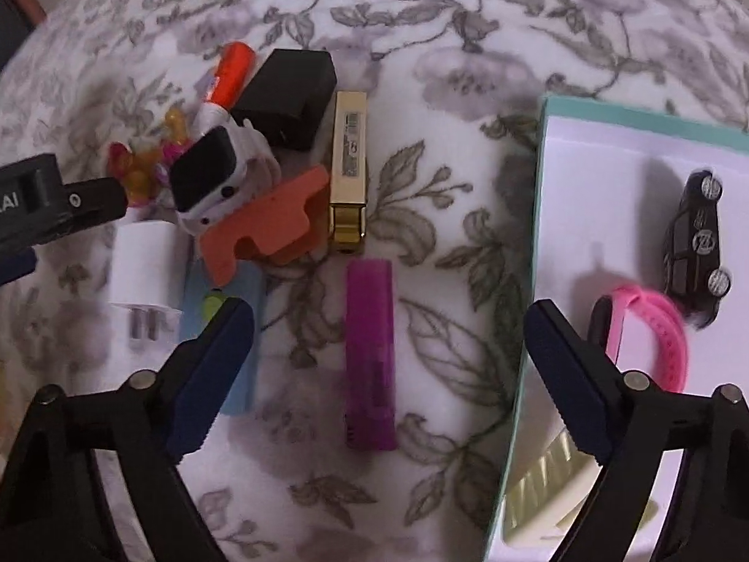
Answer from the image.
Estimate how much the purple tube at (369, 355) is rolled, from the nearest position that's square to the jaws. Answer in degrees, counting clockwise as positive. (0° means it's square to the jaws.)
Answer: -2
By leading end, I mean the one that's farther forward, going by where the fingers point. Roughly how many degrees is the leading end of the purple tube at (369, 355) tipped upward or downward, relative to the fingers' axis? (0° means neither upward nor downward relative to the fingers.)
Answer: 50 deg up
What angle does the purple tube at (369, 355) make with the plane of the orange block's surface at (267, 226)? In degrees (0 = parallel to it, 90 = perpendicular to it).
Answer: 3 deg
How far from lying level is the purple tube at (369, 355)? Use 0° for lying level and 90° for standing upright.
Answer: 1 deg
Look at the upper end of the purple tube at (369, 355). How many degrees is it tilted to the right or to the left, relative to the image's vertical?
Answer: 1 deg left
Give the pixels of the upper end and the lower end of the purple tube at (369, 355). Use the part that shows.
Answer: (368, 259) and (371, 450)
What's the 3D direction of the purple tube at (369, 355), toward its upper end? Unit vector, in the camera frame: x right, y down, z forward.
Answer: [-0.01, -0.97, 0.22]
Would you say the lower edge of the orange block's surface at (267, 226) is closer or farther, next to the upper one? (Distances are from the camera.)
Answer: closer
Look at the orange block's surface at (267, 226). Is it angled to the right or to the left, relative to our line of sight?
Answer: left
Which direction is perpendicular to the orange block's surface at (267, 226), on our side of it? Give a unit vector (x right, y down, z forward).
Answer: [-0.09, -0.17, -0.98]
